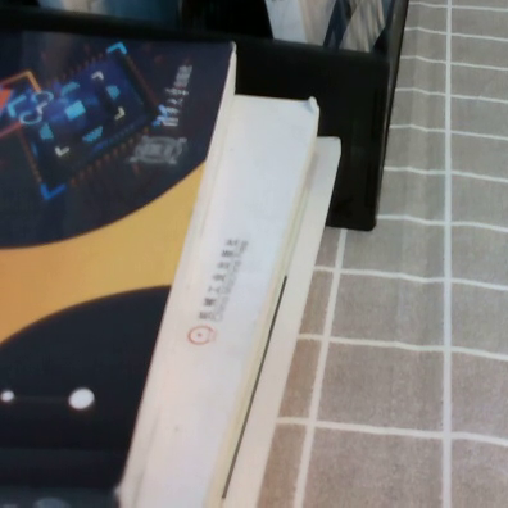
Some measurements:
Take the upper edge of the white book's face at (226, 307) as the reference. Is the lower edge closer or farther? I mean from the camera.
Closer
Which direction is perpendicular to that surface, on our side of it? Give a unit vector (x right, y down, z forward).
x=0.00, y=-0.72, z=-0.69
